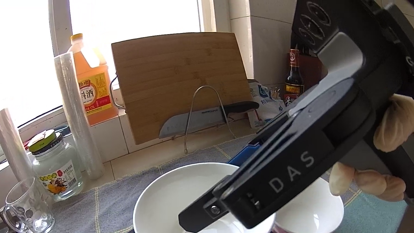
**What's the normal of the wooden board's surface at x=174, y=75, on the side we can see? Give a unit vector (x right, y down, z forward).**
x=0.49, y=-0.08, z=-0.86

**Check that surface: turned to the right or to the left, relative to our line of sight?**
right

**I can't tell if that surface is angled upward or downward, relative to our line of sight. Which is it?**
up

